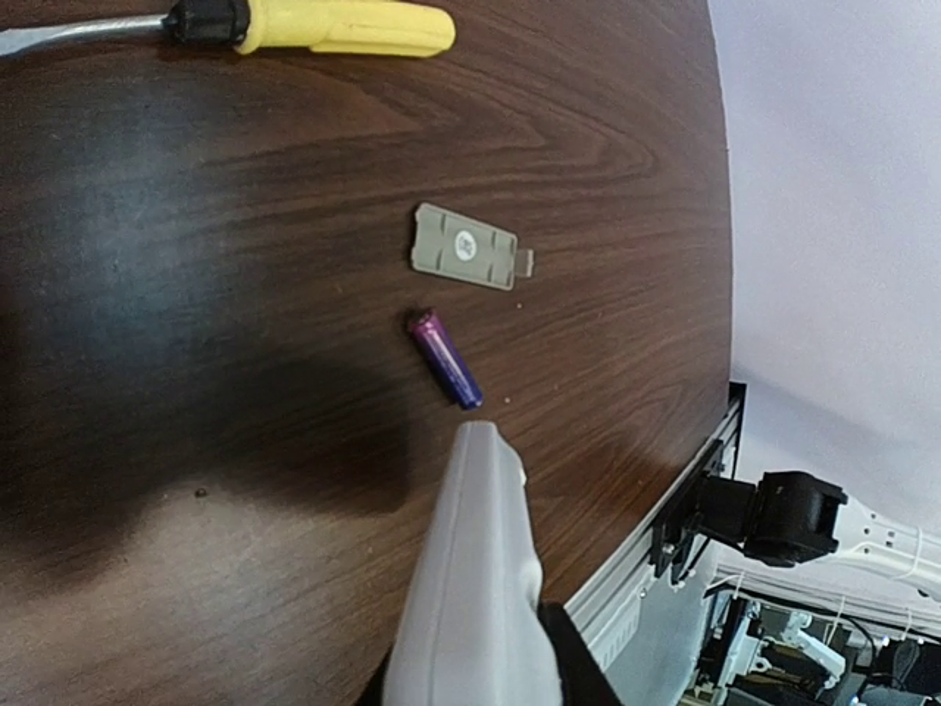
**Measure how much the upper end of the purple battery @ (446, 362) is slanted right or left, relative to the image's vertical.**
Left by 31 degrees

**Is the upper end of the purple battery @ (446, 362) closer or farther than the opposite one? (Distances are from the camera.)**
Closer

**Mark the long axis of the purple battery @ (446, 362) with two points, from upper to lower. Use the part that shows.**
(418, 315) and (474, 409)

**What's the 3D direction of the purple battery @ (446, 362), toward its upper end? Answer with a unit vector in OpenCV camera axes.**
(-0.41, -0.73, -0.55)

